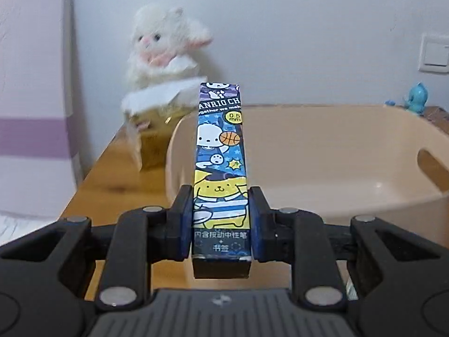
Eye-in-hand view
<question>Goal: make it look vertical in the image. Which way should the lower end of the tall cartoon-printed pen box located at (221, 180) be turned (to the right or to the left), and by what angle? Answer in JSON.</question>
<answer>{"turn": "right", "degrees": 1}</answer>
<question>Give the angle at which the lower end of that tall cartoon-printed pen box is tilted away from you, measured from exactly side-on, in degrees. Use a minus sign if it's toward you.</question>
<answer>-50</answer>
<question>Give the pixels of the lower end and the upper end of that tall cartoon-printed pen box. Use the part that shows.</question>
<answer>(220, 278) and (222, 82)</answer>
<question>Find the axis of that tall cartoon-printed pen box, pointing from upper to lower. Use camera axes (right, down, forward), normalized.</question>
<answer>[0.00, 0.68, -0.73]</answer>
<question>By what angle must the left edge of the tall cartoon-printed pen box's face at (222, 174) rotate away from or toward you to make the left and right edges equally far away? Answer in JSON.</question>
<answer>{"turn": "away", "degrees": 2}</answer>
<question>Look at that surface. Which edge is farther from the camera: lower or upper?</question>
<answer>the upper edge</answer>
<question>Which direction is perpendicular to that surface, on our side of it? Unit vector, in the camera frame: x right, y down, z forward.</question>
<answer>[0.03, -0.74, -0.68]</answer>
